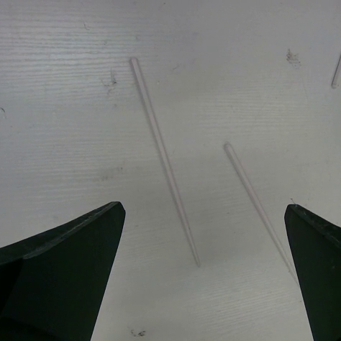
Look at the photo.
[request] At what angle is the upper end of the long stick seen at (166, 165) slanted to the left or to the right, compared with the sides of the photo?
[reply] 18 degrees to the left
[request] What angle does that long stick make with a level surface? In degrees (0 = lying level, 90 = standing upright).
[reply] 1 degree
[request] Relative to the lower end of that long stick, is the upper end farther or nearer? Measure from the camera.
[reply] nearer
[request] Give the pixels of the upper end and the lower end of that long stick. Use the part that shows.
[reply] (132, 57) and (199, 266)
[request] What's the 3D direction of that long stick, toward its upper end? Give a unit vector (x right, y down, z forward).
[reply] x=-0.29, y=-0.93, z=-0.23
